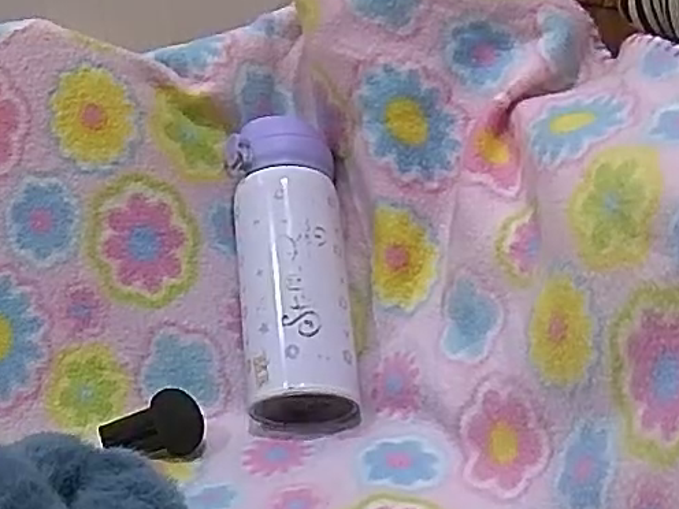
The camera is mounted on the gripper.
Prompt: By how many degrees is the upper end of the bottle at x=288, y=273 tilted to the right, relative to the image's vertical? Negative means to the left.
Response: -6

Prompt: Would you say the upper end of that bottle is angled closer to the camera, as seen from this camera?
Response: No

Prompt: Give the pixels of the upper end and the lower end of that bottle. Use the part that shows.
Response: x=270, y=116 and x=304, y=432

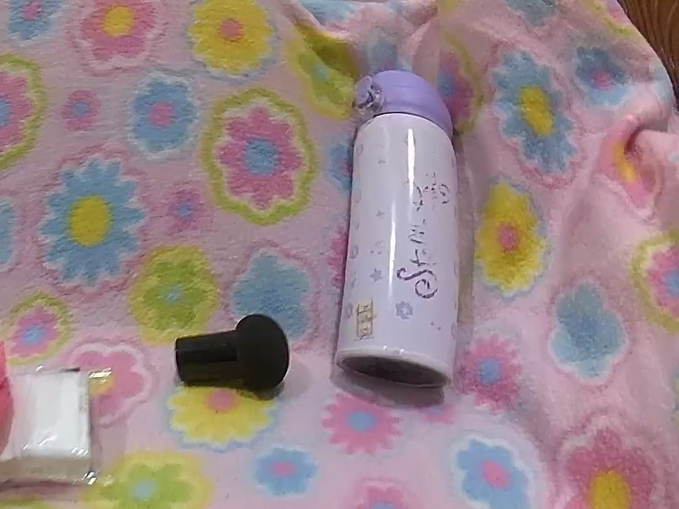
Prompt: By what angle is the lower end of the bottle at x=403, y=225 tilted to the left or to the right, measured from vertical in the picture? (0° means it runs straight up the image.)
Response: 2° to the left

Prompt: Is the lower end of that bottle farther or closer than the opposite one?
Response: Closer

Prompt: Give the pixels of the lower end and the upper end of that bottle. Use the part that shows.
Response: x=389, y=380 and x=401, y=71

